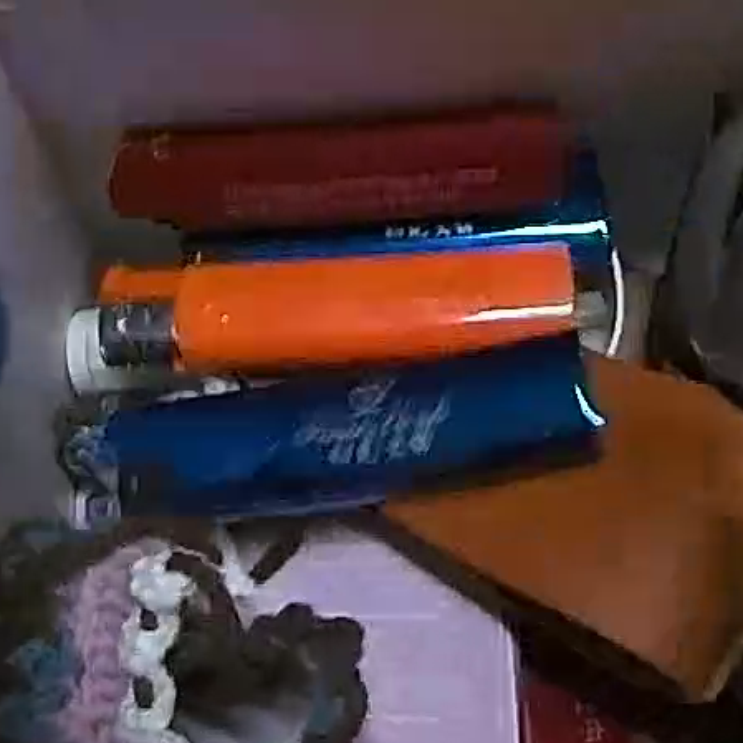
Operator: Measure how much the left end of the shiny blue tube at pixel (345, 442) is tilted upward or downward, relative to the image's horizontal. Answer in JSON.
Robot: {"direction": "down", "degrees": 10}
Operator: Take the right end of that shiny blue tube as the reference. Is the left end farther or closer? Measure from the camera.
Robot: Farther.
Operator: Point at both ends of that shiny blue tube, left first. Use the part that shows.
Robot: (89, 476) and (598, 389)
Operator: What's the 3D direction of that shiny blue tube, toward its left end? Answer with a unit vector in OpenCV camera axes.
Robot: x=-0.98, y=0.19, z=0.10
